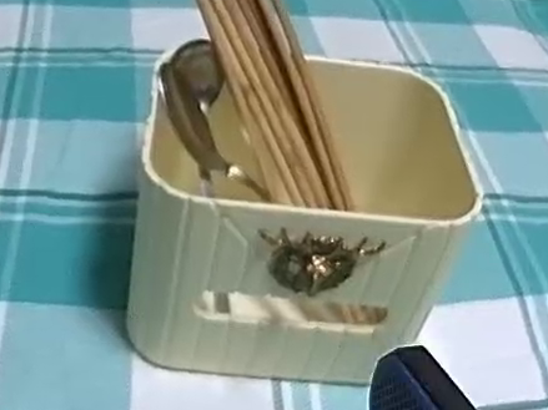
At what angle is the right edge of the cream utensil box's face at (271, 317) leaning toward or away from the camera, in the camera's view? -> away from the camera by 2°
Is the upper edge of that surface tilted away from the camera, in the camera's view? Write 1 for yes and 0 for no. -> 0
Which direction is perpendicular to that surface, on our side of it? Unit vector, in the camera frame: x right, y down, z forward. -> [0.04, 0.68, -0.74]
